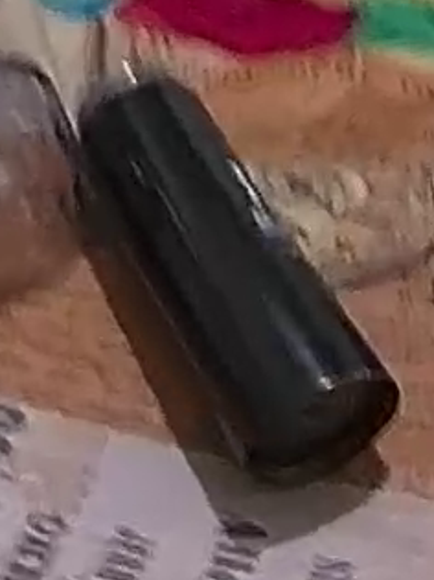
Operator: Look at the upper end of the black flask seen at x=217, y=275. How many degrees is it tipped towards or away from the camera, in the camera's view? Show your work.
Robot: Ends: upper x=98, y=78; lower x=341, y=467
Axis, lower to upper (right, down, forward): x=-0.41, y=-0.69, z=0.59
Result: 38° away from the camera
